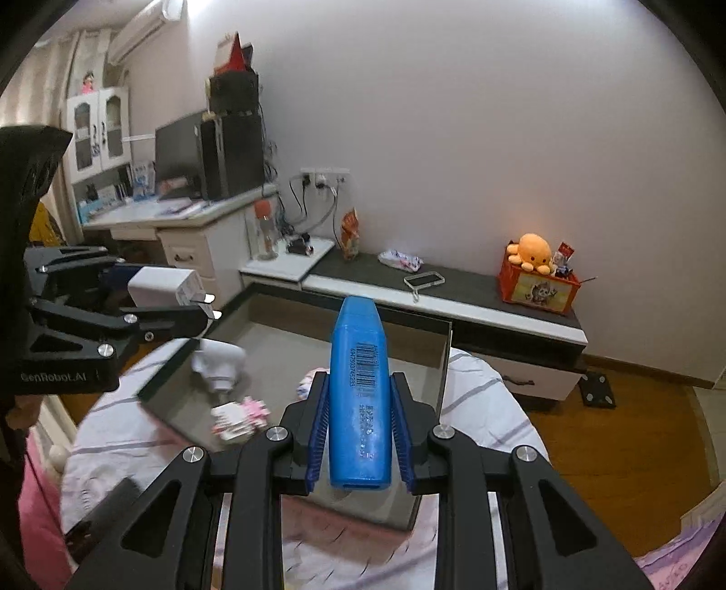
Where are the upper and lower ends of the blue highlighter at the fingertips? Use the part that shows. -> 359,296 and 358,490
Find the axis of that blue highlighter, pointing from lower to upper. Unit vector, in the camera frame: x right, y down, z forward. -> (-0.01, -0.69, 0.73)
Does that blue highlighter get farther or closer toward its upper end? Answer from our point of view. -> Farther.
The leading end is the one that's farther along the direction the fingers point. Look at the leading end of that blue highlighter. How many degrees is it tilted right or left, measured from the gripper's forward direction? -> Right by 1 deg.
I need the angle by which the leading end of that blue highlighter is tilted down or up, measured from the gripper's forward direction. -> Up by 32 deg.
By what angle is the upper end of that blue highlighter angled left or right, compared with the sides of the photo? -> 0 deg.
